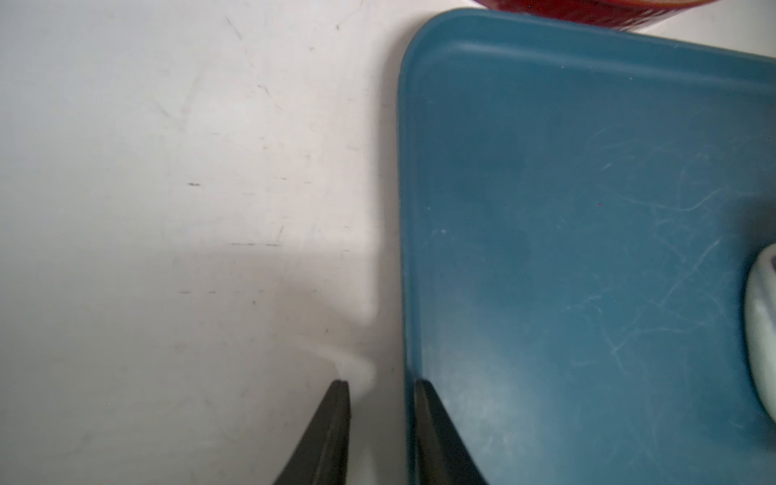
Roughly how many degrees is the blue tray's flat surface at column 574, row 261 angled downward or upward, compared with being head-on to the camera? up by 5°
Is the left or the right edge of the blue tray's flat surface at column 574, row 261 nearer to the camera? left
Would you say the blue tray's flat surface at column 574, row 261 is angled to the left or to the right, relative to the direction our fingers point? right
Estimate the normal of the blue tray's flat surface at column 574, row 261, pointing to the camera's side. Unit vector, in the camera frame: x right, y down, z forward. (0.19, -0.10, -0.98)
